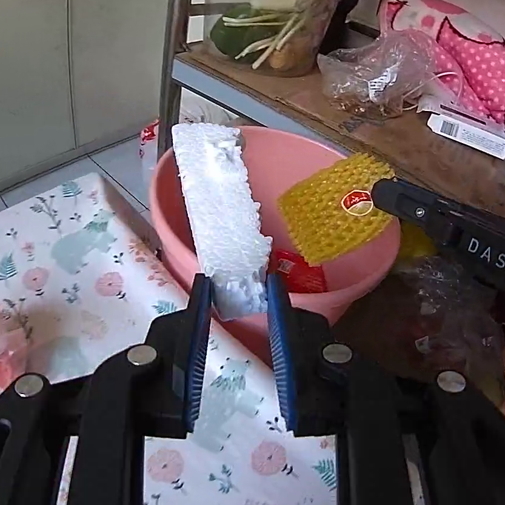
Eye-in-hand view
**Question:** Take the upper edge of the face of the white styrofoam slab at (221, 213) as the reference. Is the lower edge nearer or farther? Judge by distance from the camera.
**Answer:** Nearer

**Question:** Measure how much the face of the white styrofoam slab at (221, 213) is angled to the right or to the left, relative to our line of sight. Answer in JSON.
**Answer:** {"direction": "right", "degrees": 1}

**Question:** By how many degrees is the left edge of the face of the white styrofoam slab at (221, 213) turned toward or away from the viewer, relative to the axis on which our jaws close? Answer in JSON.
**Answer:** {"direction": "toward", "degrees": 2}

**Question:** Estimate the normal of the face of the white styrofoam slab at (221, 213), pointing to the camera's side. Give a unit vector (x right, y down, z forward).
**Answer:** [0.08, -0.48, -0.87]

